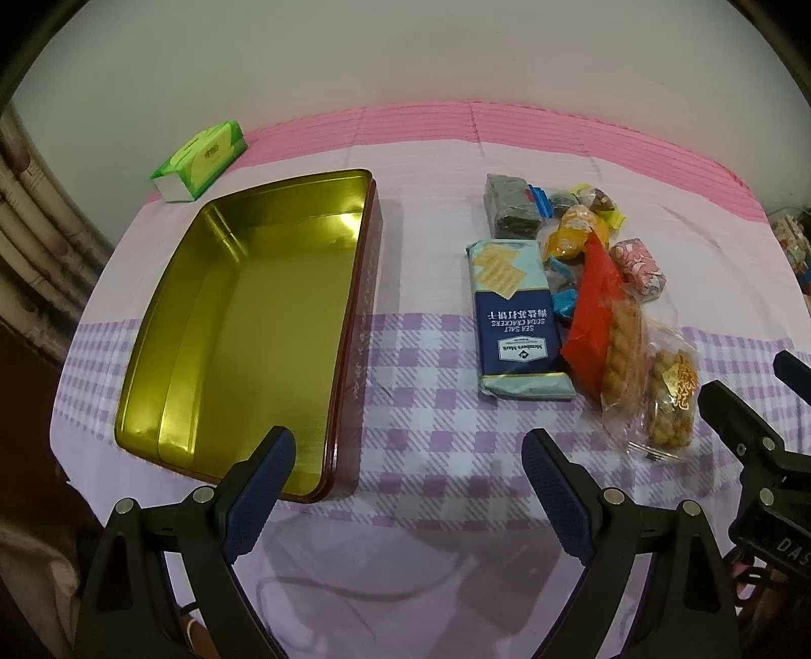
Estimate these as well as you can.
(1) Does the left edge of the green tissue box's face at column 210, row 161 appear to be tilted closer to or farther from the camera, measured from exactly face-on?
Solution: closer
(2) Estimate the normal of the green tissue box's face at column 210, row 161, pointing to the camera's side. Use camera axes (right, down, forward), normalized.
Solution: [0.93, 0.23, -0.28]
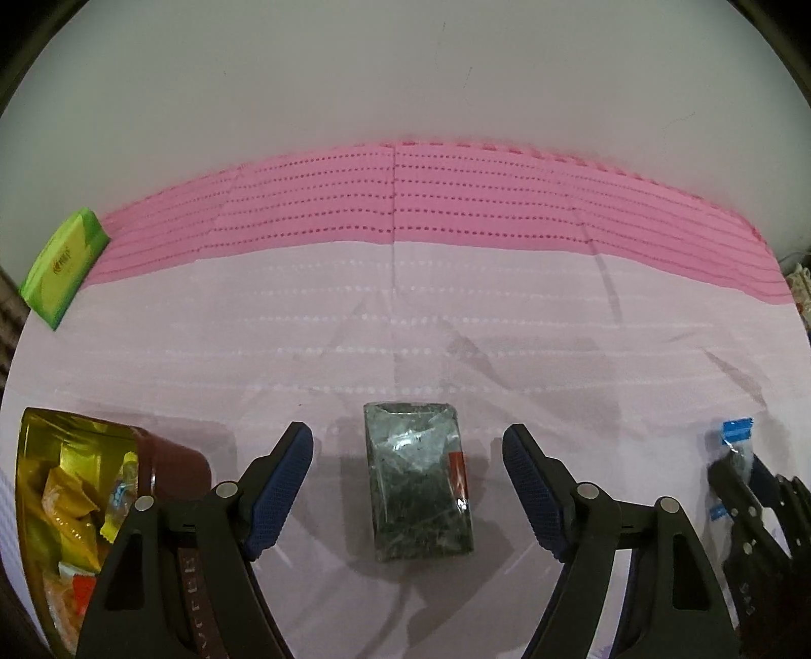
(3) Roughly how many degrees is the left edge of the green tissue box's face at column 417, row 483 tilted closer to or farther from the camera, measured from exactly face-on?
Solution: 2° closer
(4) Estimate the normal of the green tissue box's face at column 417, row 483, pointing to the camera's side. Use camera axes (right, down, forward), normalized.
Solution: [0.00, -0.49, -0.87]
